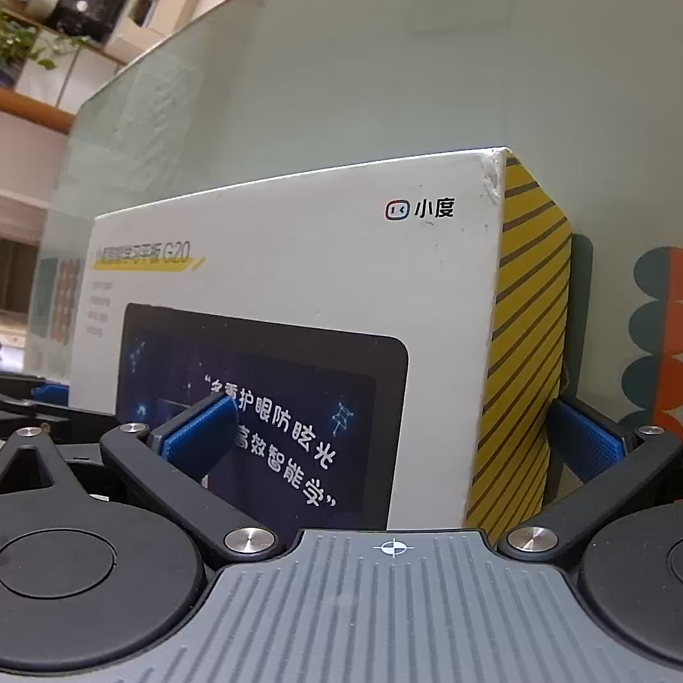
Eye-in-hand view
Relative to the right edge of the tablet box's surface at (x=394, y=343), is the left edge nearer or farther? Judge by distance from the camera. Farther
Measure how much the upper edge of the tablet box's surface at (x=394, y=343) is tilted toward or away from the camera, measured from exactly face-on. Away from the camera by 3 deg
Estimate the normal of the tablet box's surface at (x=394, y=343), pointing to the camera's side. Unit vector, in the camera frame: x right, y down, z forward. x=-0.49, y=-0.05, z=-0.87
